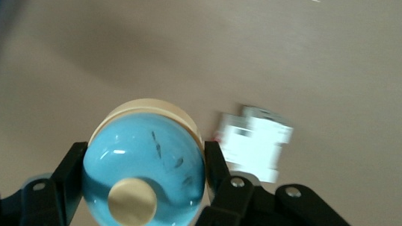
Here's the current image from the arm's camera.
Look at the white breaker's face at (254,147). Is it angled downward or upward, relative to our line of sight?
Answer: downward
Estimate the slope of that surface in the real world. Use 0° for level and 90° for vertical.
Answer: 1 degree
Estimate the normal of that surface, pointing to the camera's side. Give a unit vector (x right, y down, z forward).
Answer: x=0.04, y=0.38, z=-0.92
